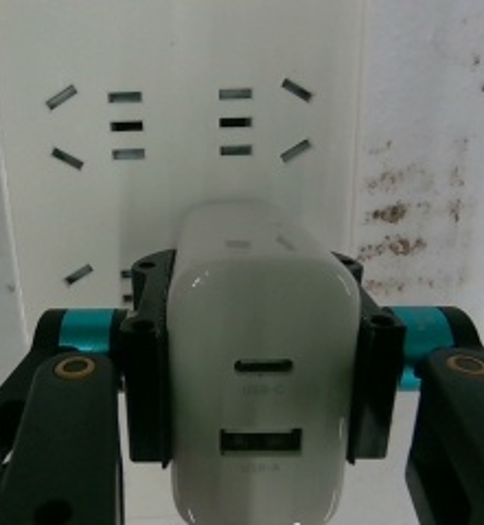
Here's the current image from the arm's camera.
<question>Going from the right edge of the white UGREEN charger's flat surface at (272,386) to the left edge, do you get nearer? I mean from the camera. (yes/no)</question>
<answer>yes</answer>
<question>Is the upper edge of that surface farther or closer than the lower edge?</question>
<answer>closer</answer>
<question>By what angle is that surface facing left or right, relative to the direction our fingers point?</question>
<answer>2° right</answer>
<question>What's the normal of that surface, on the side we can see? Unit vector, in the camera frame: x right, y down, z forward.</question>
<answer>(0.14, 0.27, -0.95)</answer>
